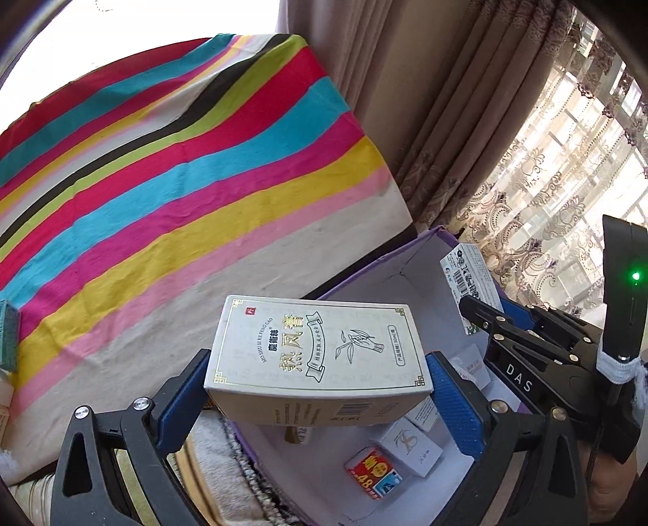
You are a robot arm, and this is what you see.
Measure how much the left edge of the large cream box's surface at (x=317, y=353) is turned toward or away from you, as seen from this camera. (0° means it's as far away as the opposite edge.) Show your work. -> Normal (right, down, forward): [0.13, -0.74, -0.66]
Result: 7° toward.
